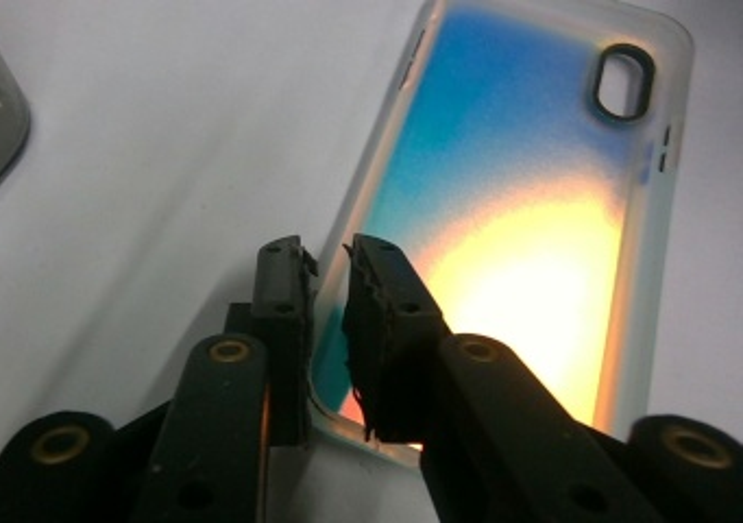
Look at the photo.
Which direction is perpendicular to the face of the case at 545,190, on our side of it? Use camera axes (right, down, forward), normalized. [0.25, -0.36, -0.90]
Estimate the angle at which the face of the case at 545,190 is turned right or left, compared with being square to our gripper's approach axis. right by 6°
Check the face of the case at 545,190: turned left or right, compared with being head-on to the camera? right
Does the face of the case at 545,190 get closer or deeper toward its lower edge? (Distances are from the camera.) closer
